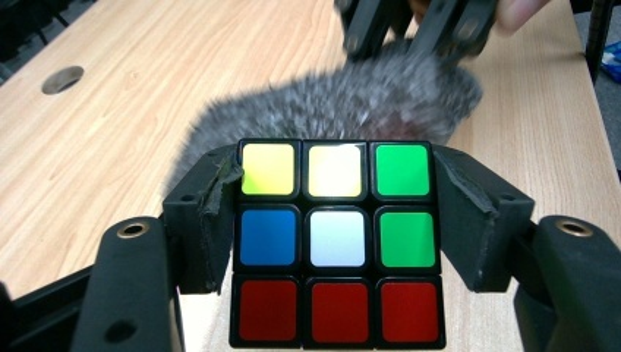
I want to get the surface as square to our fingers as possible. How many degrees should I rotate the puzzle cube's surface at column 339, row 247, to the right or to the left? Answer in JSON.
{"turn": "none", "degrees": 0}
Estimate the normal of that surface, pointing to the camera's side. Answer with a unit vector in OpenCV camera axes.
x=-0.01, y=-0.25, z=-0.97
